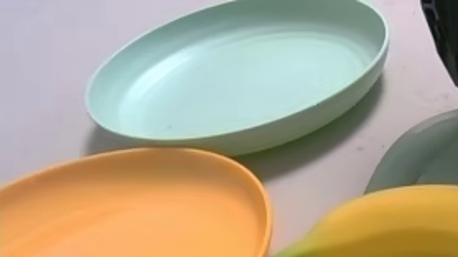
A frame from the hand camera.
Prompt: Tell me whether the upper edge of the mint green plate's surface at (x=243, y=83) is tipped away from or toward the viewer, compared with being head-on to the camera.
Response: Away

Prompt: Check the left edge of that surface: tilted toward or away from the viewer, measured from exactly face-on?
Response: Away

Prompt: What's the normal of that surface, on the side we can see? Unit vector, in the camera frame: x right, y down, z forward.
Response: x=-0.34, y=-0.82, z=-0.46

